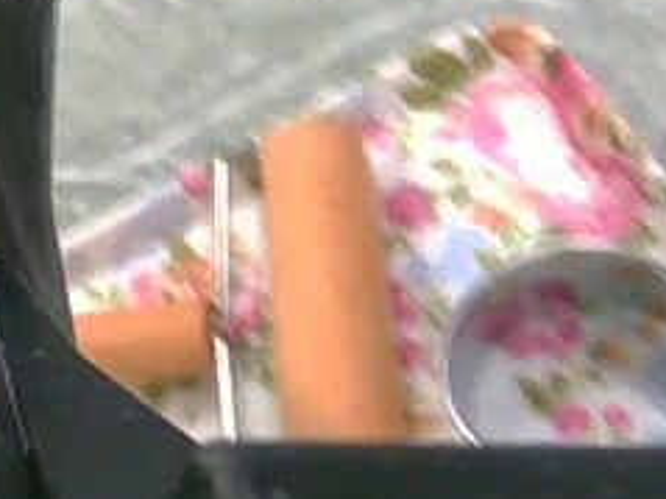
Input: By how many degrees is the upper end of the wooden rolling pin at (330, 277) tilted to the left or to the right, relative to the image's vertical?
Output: To the left by 4°
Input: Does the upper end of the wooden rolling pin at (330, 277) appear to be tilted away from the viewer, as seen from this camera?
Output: Yes
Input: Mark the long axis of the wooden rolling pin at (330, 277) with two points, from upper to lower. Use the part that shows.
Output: (320, 119) and (340, 441)
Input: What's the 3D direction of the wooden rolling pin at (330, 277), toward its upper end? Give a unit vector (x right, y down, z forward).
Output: (-0.04, -0.89, 0.45)
